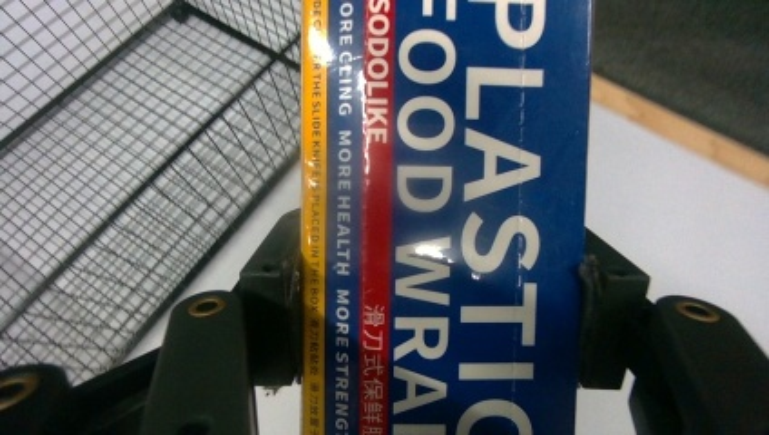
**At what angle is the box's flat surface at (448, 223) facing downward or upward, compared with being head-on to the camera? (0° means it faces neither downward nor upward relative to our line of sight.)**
down by 5 degrees

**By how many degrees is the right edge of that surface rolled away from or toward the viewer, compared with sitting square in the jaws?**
toward by 1 degree

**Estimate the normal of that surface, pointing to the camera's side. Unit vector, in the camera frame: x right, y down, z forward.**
[0.00, 0.07, -1.00]

